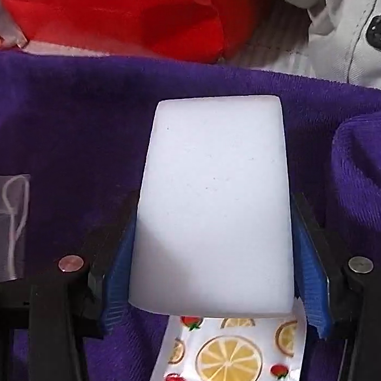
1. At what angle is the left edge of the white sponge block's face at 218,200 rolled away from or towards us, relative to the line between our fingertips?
7 degrees away from us
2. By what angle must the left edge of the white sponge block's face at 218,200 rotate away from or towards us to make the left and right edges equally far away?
turn it 8 degrees towards us
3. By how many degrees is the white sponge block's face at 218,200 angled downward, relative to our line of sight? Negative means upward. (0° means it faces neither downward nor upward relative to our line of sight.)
-26
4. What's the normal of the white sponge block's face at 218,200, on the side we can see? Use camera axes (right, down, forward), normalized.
(-0.19, -0.46, -0.87)
